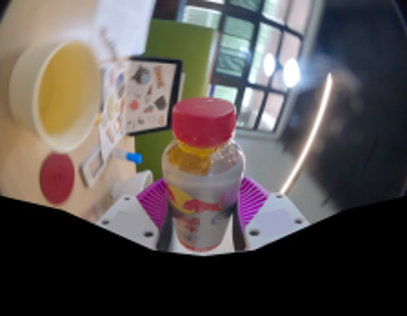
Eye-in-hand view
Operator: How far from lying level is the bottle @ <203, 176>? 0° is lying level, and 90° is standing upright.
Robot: 9°
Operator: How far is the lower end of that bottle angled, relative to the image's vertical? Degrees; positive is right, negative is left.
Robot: -1
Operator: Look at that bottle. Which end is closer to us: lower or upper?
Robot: the upper end
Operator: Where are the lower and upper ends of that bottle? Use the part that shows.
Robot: <201, 251> and <204, 98>
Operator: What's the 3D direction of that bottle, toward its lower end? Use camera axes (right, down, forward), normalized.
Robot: [-0.02, 0.87, 0.50]
